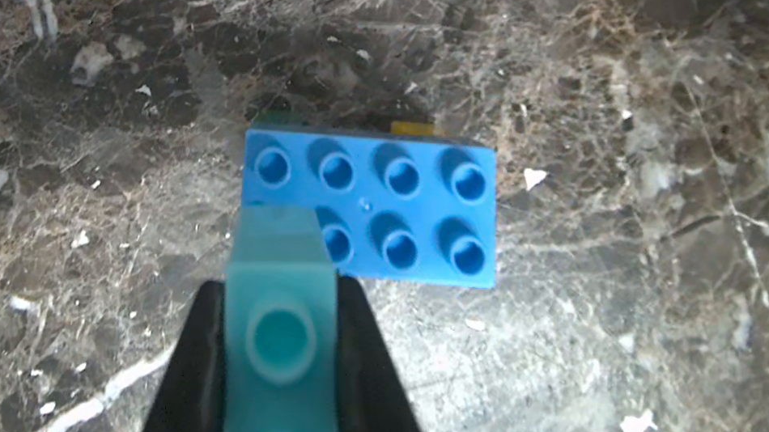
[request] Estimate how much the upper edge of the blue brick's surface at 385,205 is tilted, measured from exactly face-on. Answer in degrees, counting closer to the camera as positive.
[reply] 11
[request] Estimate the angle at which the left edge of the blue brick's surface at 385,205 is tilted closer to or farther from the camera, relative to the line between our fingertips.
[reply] farther by 3 deg
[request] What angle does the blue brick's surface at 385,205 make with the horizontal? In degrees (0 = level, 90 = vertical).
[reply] 2 deg
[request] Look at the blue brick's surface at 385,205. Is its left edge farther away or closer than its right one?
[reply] closer
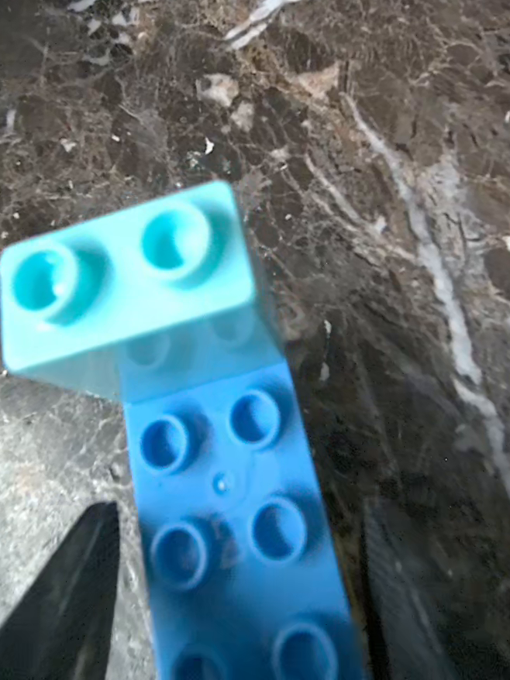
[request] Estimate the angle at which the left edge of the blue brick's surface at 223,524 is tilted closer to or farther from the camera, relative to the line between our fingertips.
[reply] farther by 8 deg
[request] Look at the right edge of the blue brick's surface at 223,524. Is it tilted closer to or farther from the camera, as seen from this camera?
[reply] closer
